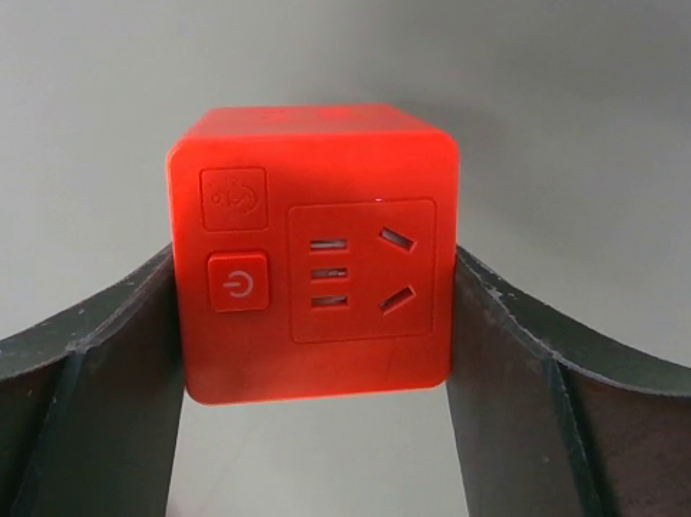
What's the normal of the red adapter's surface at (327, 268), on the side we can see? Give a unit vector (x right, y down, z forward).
x=0.09, y=0.33, z=-0.94

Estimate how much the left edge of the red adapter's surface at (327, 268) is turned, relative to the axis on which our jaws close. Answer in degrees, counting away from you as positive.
-3

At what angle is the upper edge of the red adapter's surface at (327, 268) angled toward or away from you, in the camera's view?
toward by 20 degrees

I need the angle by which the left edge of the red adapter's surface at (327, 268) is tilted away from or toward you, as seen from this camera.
toward by 4 degrees

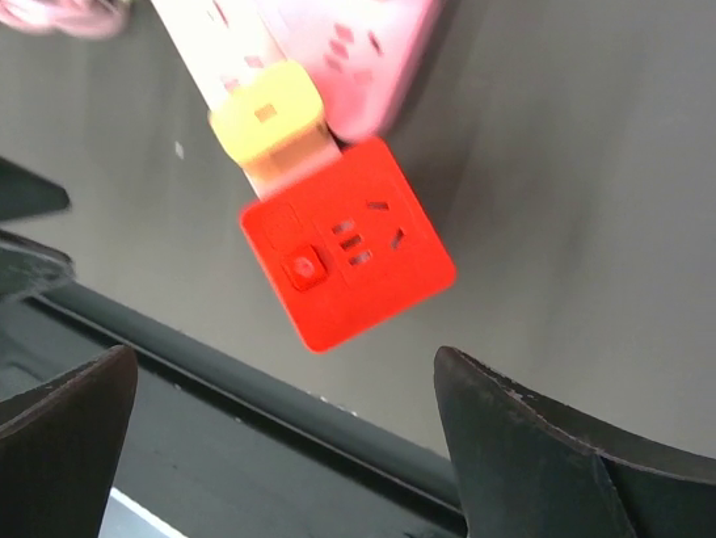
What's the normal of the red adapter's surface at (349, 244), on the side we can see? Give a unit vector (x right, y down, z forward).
x=0.00, y=-0.07, z=-1.00

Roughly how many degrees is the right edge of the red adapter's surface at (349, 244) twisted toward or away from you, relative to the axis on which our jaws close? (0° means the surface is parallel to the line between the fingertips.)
toward by 8 degrees

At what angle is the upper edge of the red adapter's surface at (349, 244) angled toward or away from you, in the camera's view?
away by 6 degrees

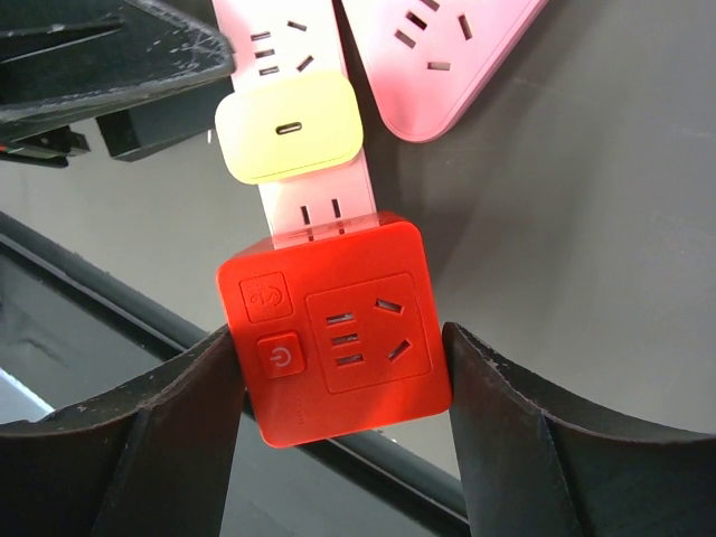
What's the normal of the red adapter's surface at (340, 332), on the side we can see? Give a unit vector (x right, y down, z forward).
x=-0.02, y=0.11, z=-0.99

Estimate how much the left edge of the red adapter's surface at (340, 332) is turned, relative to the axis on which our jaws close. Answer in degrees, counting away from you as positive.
2

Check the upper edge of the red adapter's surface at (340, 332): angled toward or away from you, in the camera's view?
toward

